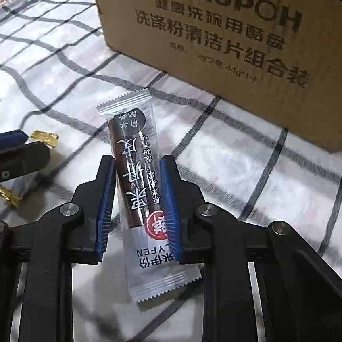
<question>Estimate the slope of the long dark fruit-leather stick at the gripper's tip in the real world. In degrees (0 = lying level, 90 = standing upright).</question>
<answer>7°</answer>
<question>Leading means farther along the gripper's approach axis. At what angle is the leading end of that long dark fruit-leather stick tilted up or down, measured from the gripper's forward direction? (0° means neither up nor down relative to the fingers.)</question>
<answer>38° up</answer>
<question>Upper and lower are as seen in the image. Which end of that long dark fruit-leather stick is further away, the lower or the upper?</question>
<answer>upper</answer>
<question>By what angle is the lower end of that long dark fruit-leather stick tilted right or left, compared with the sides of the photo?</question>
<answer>8° right</answer>
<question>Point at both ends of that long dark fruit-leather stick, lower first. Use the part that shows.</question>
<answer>(157, 306) and (127, 92)</answer>
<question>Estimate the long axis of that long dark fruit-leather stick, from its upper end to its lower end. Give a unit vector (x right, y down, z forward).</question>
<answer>x=0.19, y=0.93, z=-0.32</answer>
